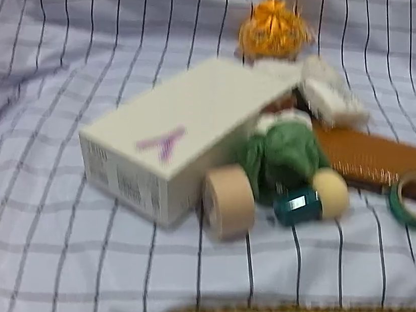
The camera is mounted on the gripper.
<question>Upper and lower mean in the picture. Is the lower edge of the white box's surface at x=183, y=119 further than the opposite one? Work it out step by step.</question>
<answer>Normal (right, down, forward): [0.07, -0.77, -0.63]
Result: no</answer>
